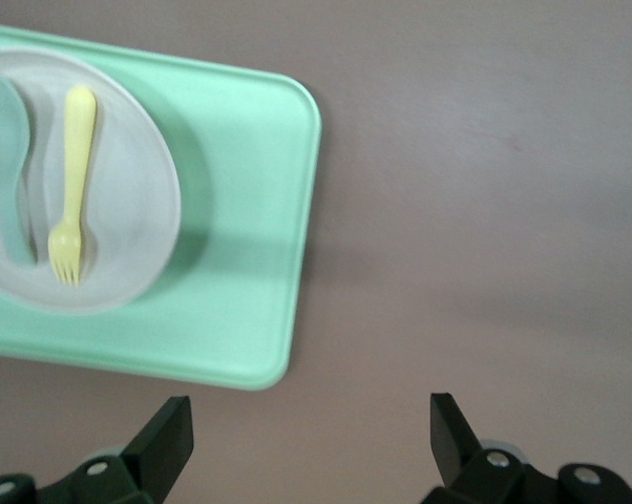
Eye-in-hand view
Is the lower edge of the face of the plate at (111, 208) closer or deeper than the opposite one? deeper
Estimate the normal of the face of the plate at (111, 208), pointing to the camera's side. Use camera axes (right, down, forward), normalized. [-0.06, 0.29, -0.96]
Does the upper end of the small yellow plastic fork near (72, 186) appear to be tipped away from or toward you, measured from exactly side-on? toward
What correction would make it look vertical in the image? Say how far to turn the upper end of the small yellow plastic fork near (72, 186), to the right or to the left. turn it 6 degrees left
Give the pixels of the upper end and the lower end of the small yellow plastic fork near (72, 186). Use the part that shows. (84, 85) and (62, 284)
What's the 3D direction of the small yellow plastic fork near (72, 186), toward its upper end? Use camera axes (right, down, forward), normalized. [0.27, -0.92, -0.28]
